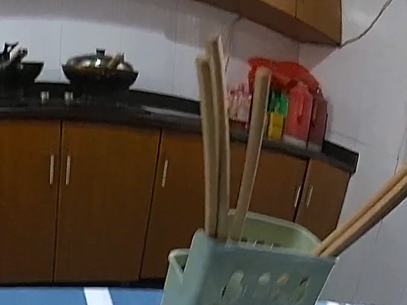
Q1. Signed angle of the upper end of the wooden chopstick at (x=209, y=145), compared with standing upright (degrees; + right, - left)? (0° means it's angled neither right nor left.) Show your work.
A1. Ends: upper (x=201, y=56); lower (x=210, y=236)
Axis, lower to upper (right, down, forward): (0.00, -0.86, -0.51)
Up: (0.21, -0.97, -0.12)
Result: -11

